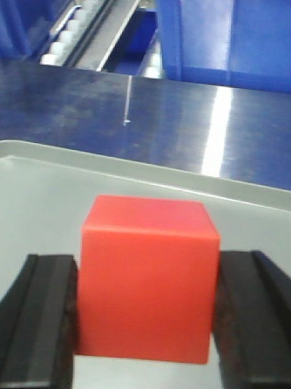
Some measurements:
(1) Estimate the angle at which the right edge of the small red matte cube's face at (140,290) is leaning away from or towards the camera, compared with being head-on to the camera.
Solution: 2° away from the camera
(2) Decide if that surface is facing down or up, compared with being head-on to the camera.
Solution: down
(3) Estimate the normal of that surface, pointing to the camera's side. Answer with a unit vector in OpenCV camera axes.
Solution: [0.05, 0.30, -0.95]
